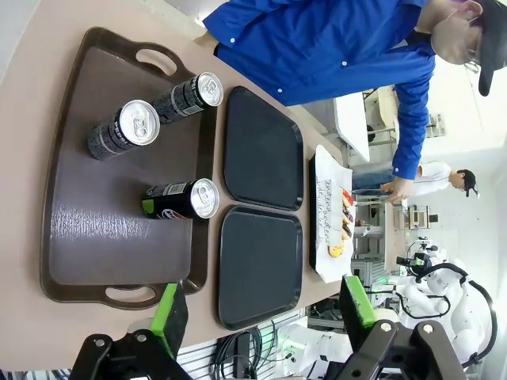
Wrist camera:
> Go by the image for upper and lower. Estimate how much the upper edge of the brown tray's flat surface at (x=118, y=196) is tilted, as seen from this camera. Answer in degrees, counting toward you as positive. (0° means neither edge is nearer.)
-4
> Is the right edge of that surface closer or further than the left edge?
Further
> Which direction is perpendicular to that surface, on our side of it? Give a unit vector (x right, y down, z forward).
[0.79, -0.08, -0.60]
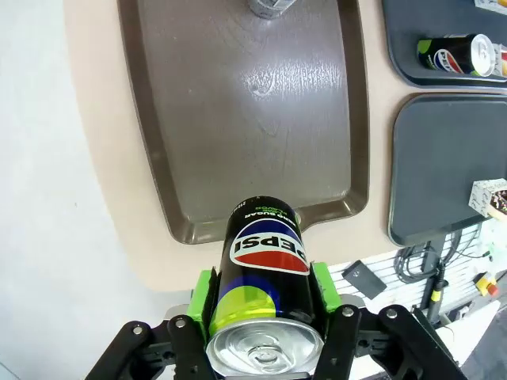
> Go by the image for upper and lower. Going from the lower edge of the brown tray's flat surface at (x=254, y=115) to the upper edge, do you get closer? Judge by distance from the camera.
Yes
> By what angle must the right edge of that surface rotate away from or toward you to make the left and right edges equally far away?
Turn it 6° toward me
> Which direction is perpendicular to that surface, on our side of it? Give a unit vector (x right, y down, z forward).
[0.10, 0.40, -0.91]
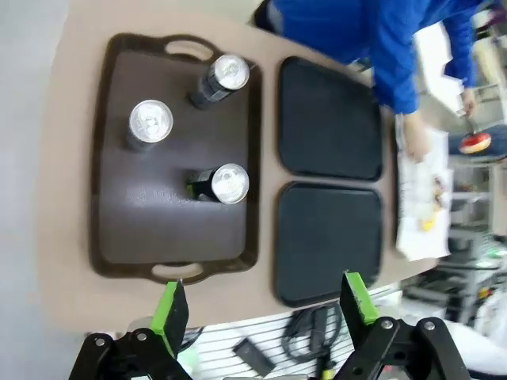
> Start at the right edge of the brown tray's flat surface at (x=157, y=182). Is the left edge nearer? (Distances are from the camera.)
Yes
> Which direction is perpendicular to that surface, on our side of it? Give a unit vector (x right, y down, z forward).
[0.49, -0.01, -0.87]
